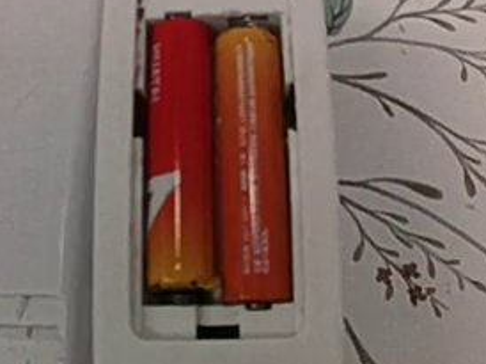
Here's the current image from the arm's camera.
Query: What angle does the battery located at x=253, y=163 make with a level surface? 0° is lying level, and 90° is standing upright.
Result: 3 deg
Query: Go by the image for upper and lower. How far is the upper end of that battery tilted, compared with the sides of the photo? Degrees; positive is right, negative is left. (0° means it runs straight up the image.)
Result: -2
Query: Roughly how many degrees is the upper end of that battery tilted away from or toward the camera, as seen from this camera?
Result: 19 deg away
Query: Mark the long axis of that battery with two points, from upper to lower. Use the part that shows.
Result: x=247, y=18 and x=257, y=308
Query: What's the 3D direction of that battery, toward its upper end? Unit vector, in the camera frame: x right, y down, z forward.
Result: [-0.02, -0.96, 0.28]
